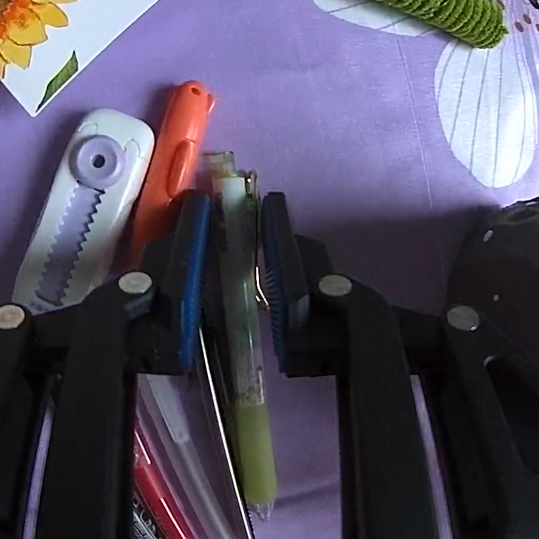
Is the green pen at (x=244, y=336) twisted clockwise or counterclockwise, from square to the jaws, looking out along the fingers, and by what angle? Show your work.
Ends: upper (x=231, y=154); lower (x=258, y=512)
Axis, lower to upper (right, down, forward): [-0.08, -0.99, -0.10]
Fingers: [-0.07, -0.62, 0.78]
Result: Counterclockwise by 5 degrees.
